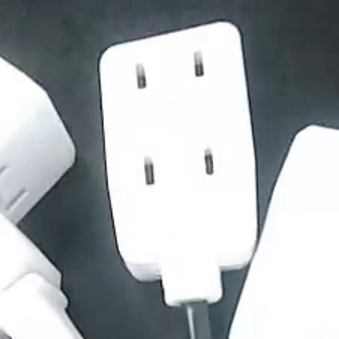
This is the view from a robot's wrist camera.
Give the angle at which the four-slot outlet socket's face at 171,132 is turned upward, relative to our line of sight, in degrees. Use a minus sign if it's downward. 27
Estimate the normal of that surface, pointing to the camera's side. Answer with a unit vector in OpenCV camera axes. (-0.07, -0.41, -0.91)
